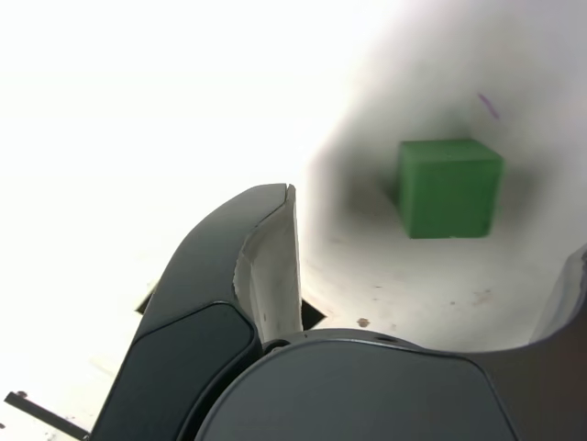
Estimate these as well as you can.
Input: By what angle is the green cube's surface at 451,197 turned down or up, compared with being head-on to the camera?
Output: 22 degrees down
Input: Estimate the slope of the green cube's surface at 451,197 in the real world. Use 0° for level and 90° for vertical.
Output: 1 degree
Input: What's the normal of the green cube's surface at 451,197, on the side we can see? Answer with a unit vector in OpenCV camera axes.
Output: [-0.10, 0.42, -0.90]
